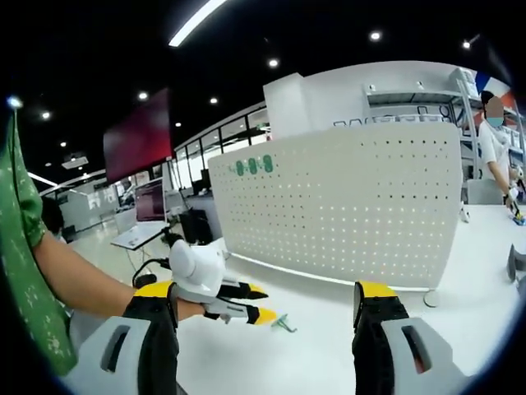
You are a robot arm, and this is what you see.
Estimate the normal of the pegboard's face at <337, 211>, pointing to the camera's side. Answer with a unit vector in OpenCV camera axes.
x=-0.62, y=0.25, z=-0.75
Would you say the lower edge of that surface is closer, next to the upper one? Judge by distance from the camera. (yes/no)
no
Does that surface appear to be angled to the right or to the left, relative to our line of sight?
left
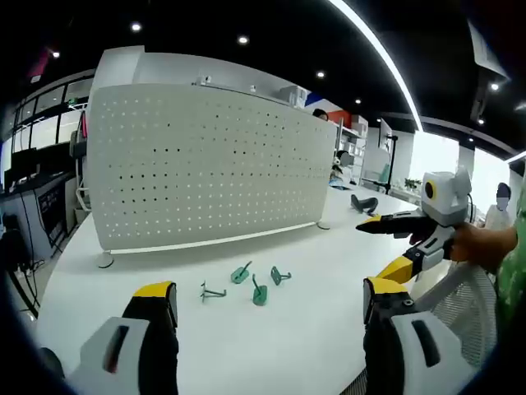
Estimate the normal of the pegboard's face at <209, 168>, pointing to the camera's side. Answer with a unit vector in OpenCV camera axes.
x=0.52, y=0.29, z=-0.80
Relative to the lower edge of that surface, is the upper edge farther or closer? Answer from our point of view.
closer
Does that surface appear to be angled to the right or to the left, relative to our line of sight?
right
